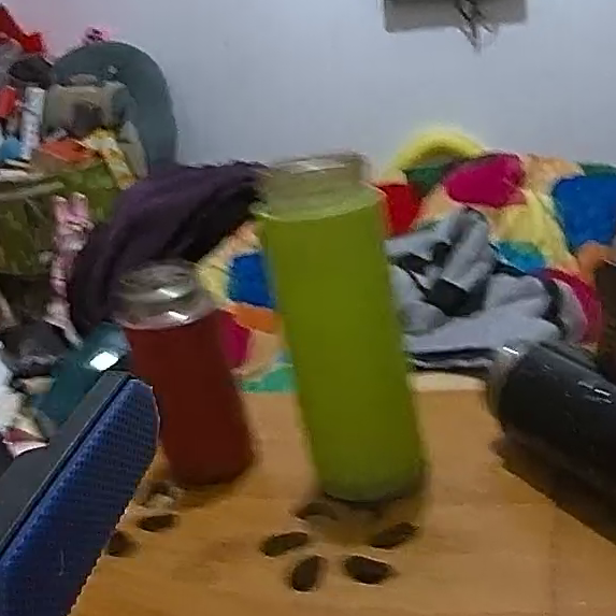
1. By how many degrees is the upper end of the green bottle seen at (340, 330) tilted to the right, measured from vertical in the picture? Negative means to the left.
-13
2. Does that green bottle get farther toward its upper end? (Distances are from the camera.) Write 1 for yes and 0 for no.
0
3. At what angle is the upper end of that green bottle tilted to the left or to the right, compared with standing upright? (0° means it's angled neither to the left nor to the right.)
Left by 2°.
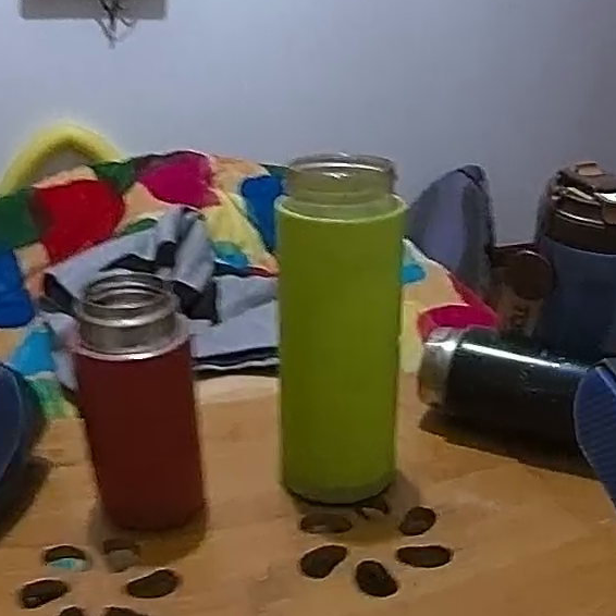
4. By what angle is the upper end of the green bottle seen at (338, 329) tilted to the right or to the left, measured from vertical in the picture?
0°.
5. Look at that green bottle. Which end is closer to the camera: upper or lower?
Upper.
